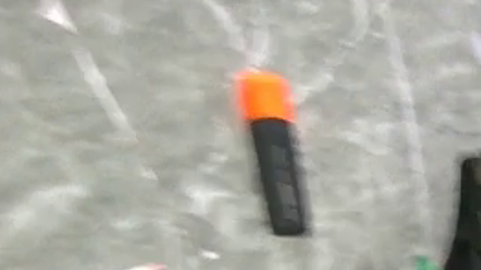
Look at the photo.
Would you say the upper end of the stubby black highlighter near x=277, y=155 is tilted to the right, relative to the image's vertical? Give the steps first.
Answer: Ends: upper x=260, y=69; lower x=294, y=235
Result: no
